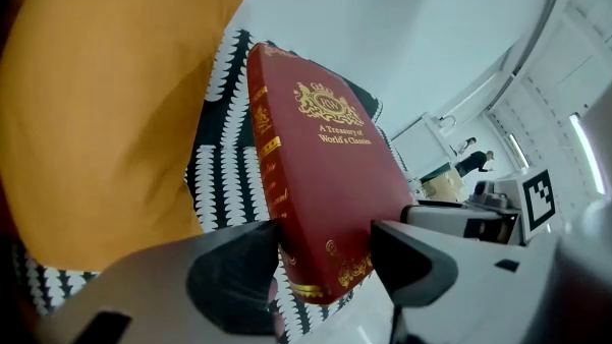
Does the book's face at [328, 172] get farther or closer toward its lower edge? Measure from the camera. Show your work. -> Normal (right, down, forward): [0.48, -0.43, -0.76]
Result: Closer.
